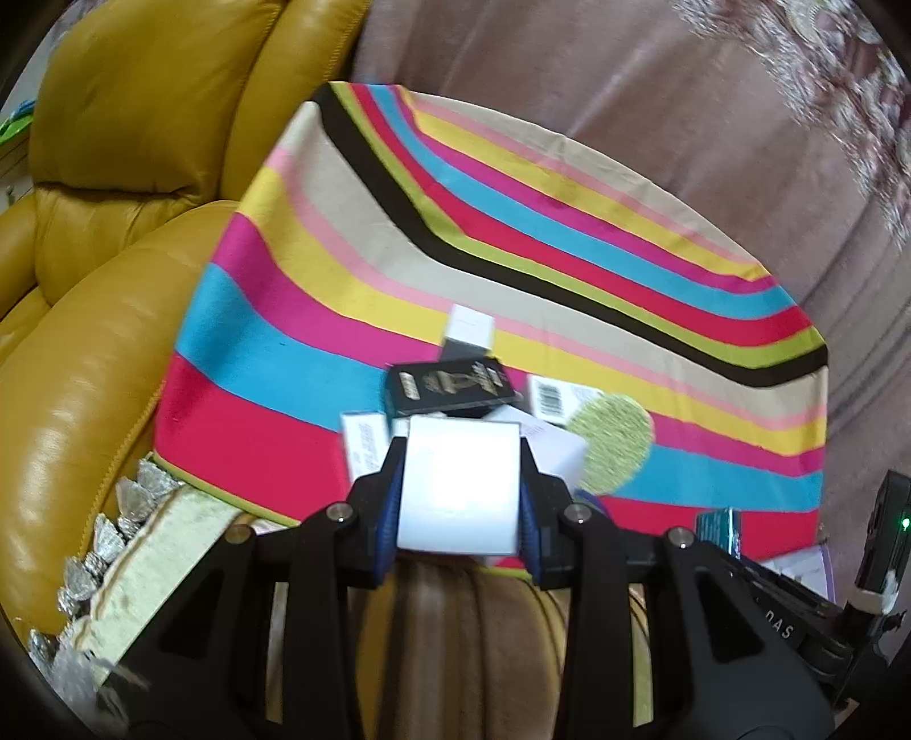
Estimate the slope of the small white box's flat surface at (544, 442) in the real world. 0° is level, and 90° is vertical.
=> 32°
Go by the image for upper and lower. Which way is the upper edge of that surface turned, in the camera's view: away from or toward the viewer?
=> away
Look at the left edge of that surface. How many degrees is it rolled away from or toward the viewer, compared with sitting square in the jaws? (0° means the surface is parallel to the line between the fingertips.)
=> 8° away
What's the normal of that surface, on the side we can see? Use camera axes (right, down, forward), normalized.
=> (-0.13, -0.88, -0.46)
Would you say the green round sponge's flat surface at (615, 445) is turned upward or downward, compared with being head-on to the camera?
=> down
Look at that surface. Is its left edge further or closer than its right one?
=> closer
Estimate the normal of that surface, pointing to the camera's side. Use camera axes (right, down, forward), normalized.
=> (0.17, 0.26, -0.95)
